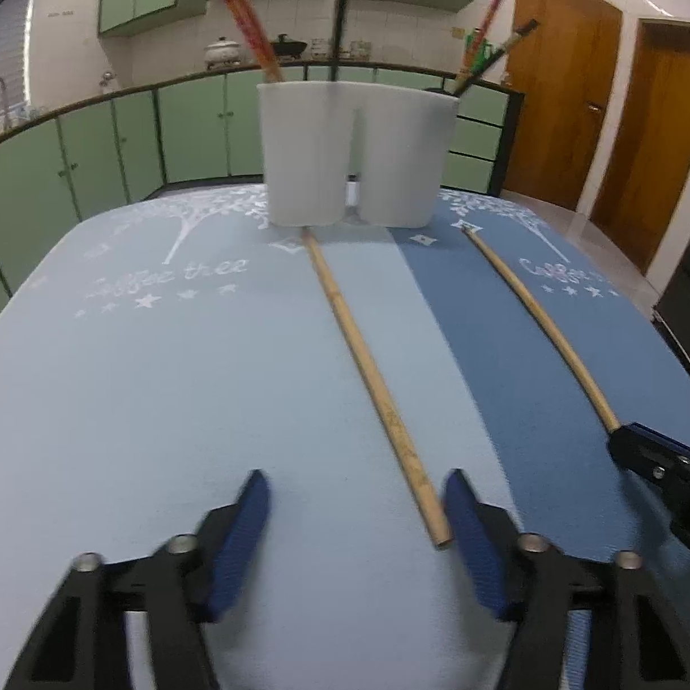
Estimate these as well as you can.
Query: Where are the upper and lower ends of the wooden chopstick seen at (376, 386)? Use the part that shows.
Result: (302, 228) and (446, 545)
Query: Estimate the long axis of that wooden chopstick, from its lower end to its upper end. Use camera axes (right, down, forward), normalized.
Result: x=-0.29, y=-0.67, z=0.68
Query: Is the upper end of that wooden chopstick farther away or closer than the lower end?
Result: Farther away
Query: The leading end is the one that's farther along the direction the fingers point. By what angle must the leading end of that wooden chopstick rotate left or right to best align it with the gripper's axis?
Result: Turn it 22° right
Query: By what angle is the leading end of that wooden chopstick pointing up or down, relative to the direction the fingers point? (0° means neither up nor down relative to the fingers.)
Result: 36° up
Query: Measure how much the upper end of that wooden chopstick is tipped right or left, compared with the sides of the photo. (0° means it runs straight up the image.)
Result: 24° left
